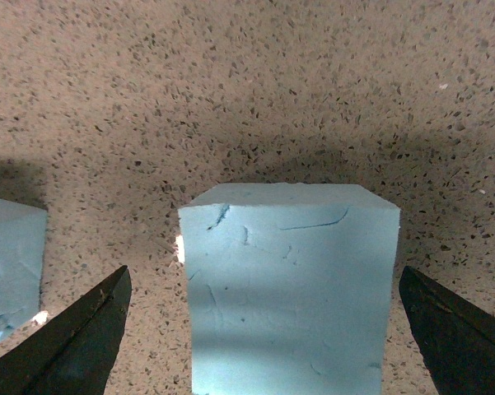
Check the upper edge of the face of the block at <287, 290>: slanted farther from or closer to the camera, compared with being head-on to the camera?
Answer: Closer.
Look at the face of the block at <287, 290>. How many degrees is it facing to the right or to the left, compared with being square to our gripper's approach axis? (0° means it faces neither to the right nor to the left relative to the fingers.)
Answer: 11 degrees left.
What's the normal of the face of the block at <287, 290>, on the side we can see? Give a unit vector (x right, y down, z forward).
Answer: x=-0.14, y=0.15, z=-0.98
